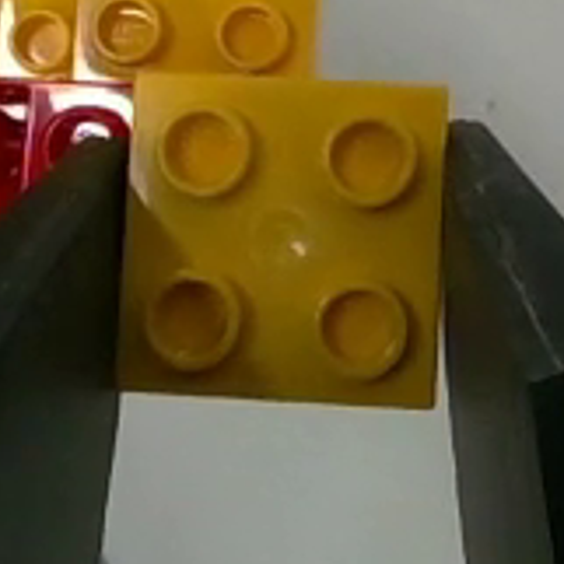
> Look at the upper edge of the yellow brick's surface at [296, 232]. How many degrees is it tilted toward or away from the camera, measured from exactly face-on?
4 degrees away
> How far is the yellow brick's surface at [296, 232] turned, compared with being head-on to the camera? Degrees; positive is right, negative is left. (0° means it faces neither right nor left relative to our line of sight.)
-4
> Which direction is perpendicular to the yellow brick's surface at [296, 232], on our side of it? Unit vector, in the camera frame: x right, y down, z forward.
(-0.07, -0.04, -1.00)
